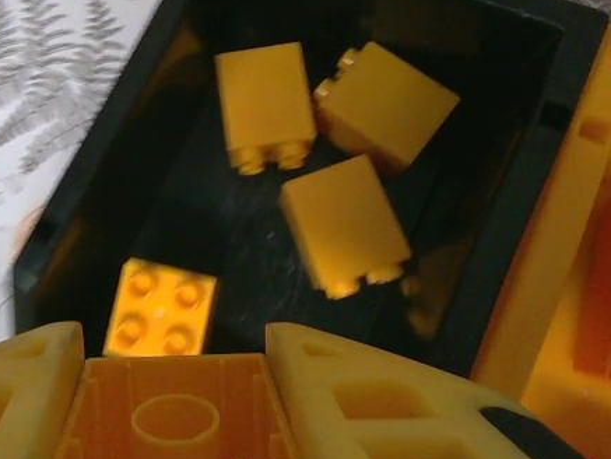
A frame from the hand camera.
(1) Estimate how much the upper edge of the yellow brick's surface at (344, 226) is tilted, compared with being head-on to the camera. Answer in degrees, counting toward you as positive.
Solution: -4
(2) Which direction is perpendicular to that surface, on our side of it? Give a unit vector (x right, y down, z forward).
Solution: [0.06, -0.07, -1.00]
